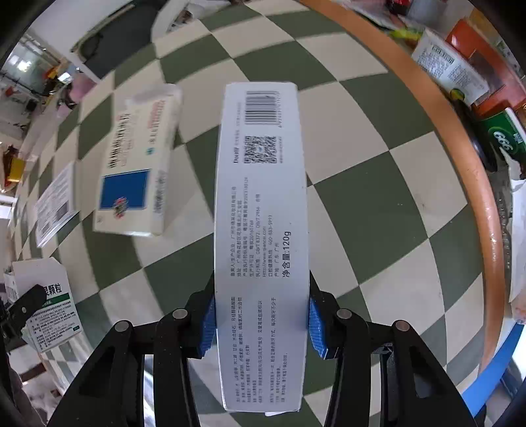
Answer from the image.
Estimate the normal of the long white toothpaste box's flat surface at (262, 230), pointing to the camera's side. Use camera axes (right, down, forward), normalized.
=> x=-0.01, y=-0.17, z=-0.98
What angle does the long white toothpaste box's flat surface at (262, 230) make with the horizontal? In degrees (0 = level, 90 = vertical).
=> 5 deg.
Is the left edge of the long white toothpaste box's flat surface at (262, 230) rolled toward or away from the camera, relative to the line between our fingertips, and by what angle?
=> 1 deg away from the camera.
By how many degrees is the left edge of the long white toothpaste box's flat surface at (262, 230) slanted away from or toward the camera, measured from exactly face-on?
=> 0 deg.
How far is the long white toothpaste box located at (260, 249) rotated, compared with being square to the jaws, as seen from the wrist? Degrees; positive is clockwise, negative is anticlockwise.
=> 0
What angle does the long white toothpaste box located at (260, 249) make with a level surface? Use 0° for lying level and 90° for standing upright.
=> 3 deg.
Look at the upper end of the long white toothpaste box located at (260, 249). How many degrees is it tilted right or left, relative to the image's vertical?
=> 0 deg.
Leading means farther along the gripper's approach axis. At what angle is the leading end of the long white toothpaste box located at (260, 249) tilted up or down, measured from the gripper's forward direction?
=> 67 deg up.
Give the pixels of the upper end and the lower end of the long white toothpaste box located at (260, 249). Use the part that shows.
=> (260, 81) and (260, 415)
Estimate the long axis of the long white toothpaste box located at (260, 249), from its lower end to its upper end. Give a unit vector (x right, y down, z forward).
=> x=0.00, y=-0.98, z=0.19
